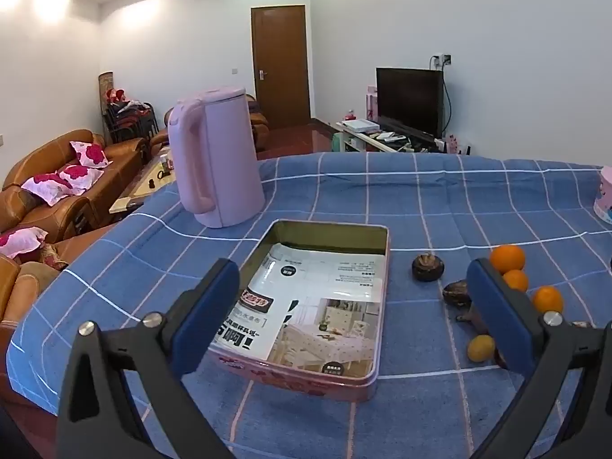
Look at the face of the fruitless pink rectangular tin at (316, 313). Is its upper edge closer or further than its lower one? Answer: further
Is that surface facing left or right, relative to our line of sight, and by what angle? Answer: left by 7 degrees
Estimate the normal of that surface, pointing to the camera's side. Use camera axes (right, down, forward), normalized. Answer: (-0.10, -0.83, -0.56)
